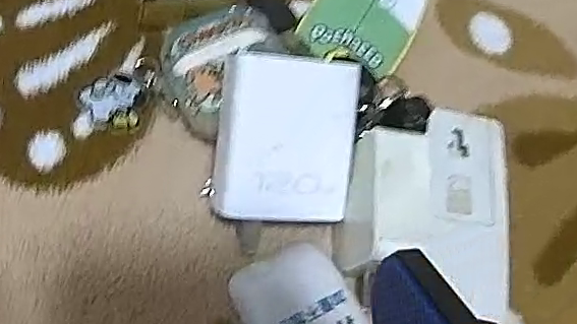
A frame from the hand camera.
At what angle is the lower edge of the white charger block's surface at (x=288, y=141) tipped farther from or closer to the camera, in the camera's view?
6° farther
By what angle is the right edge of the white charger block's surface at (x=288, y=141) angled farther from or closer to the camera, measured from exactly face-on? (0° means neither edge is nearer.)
18° farther
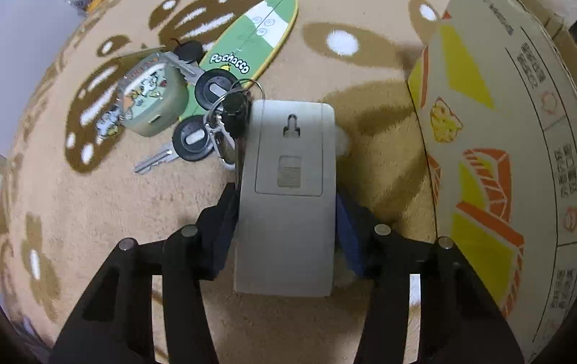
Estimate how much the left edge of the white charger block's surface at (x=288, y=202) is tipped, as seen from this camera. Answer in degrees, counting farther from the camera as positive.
-2
